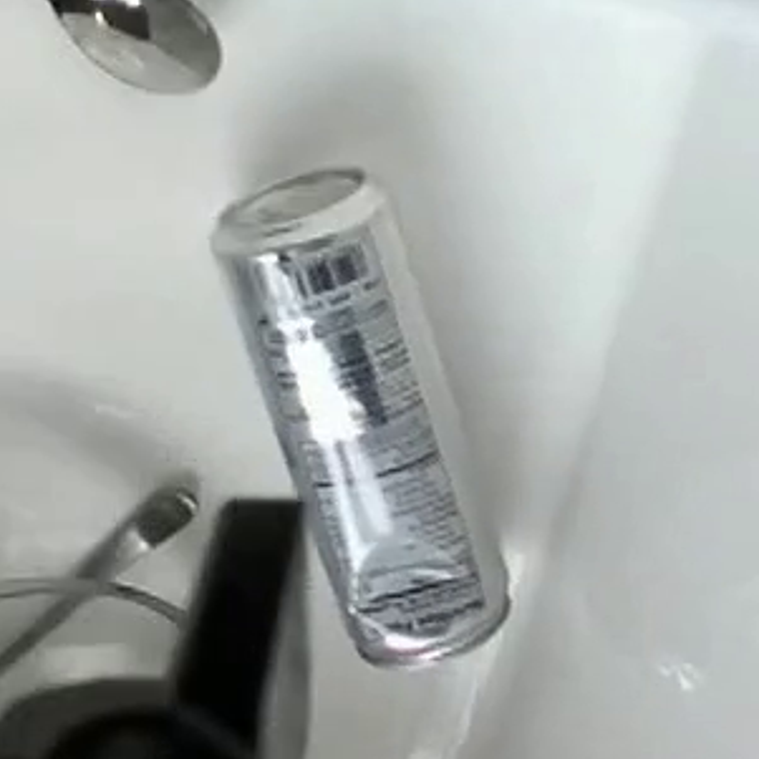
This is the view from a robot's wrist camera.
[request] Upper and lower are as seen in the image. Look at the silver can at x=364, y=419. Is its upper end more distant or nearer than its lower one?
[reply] Nearer
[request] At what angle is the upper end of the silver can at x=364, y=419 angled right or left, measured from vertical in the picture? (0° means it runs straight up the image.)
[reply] 19 deg left
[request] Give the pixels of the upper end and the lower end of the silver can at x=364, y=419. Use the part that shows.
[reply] x=281, y=182 and x=446, y=656
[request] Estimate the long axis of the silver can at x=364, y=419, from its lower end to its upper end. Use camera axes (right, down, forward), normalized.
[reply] (-0.30, -0.88, -0.38)
